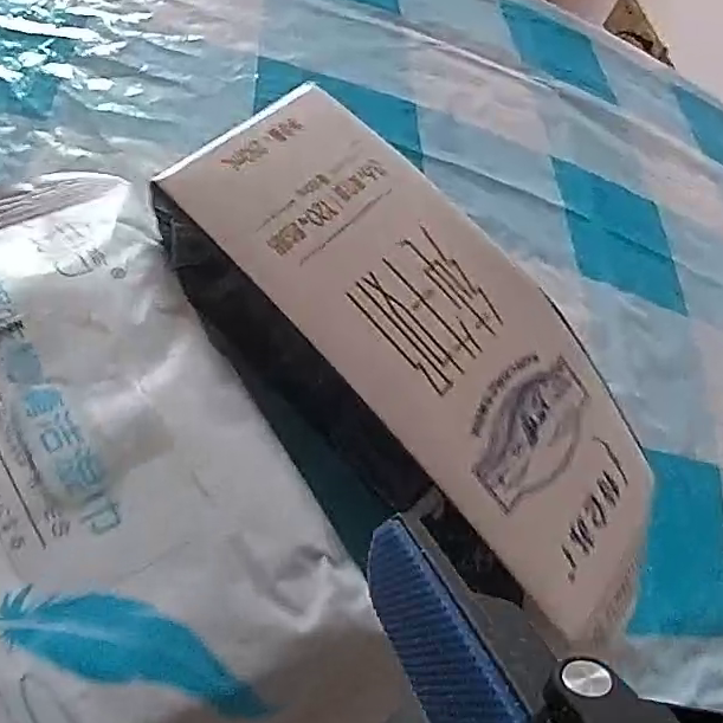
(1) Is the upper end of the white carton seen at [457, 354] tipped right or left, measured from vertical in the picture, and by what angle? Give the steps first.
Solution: Ends: upper [227, 103]; lower [654, 627]
Result: left by 39°
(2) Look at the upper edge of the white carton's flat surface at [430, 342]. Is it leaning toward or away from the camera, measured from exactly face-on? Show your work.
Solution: Normal (right, down, forward): x=0.39, y=-0.33, z=-0.86
Result: away
